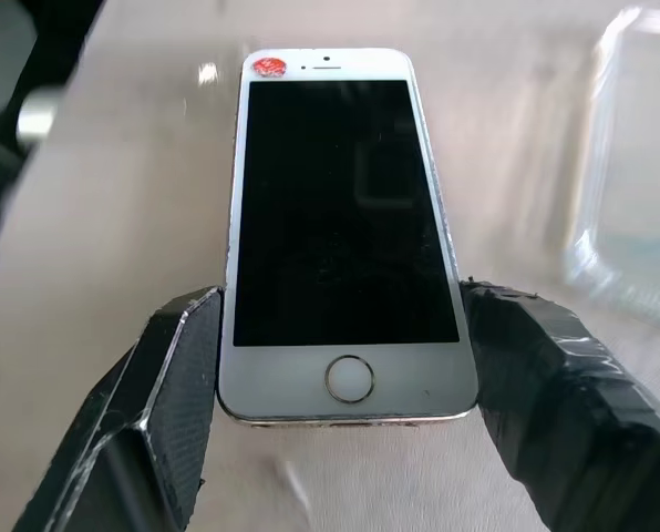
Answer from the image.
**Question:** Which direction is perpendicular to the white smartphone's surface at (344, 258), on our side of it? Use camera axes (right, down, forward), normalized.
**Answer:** [0.04, -0.50, -0.86]

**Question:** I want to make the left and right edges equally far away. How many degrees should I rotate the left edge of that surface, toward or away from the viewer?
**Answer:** turn it 5° away from the viewer

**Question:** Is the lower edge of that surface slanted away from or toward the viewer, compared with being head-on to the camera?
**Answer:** toward

